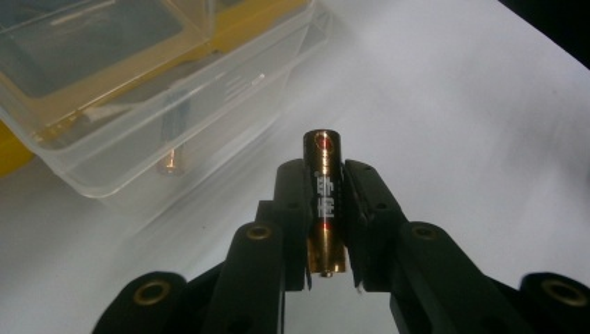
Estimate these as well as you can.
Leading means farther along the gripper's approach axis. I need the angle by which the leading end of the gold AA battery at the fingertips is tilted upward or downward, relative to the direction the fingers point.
Upward by 58°
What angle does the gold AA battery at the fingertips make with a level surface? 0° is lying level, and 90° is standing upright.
9°
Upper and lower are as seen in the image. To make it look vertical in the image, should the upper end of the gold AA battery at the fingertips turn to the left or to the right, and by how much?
Turn it to the right by 2°
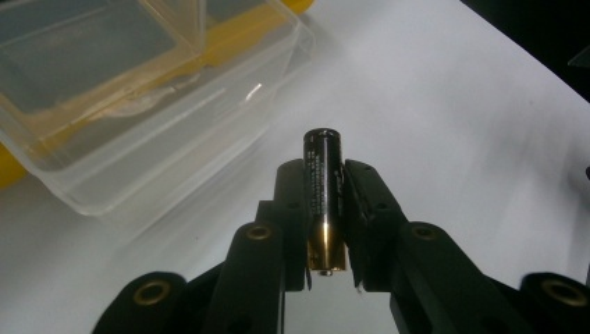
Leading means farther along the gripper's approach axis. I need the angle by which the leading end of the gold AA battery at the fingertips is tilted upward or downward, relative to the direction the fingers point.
Upward by 52°
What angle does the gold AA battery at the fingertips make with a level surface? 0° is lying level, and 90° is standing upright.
5°
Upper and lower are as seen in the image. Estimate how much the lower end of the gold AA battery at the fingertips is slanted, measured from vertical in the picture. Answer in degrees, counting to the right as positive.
0
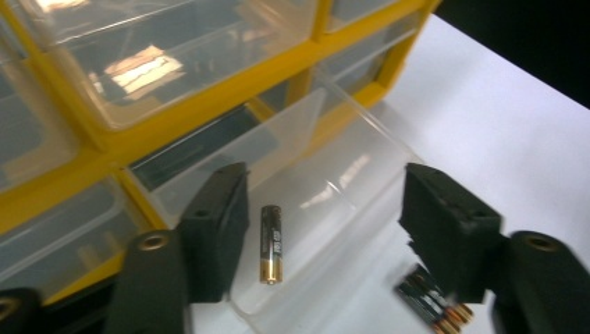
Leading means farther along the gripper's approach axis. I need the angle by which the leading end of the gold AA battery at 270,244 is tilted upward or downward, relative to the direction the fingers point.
Upward by 44°
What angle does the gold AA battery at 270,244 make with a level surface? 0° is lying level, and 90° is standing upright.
2°
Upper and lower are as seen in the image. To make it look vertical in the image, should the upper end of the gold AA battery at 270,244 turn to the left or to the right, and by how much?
0°
